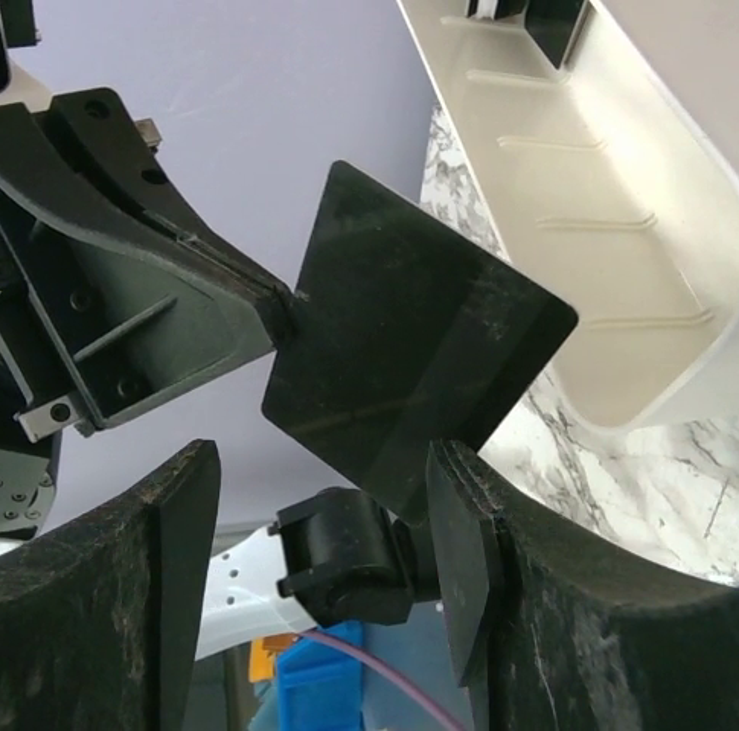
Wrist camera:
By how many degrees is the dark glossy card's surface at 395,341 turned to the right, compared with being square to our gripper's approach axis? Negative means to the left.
-28
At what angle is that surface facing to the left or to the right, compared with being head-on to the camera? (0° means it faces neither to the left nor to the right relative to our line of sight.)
Left by 24 degrees.
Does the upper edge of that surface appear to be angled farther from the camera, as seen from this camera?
Nope.
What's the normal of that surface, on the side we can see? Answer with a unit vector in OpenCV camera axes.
(-0.41, 0.40, -0.82)
